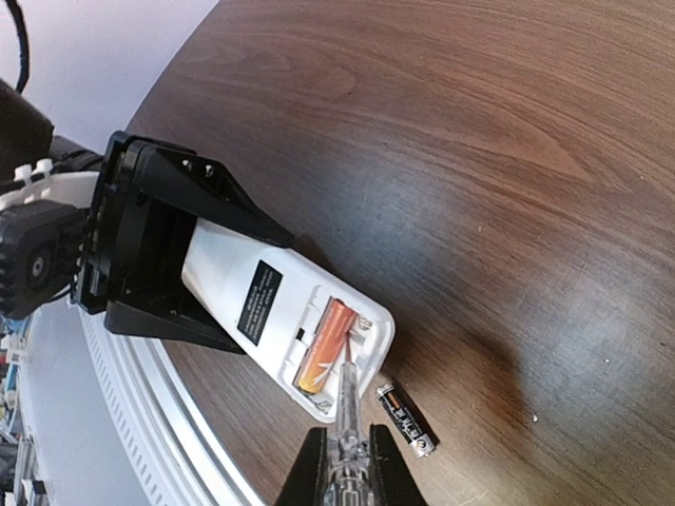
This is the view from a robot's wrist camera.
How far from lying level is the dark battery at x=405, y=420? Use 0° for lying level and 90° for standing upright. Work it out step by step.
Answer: Ends: upper x=381, y=386; lower x=429, y=454
Axis, lower to upper (right, down, forward): [-0.50, -0.69, 0.52]
Up: [-0.50, -0.28, -0.82]
Result: 1°
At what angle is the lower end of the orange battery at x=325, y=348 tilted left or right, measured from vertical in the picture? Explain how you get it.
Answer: Ends: lower x=305, y=392; upper x=345, y=303
Result: 25° left
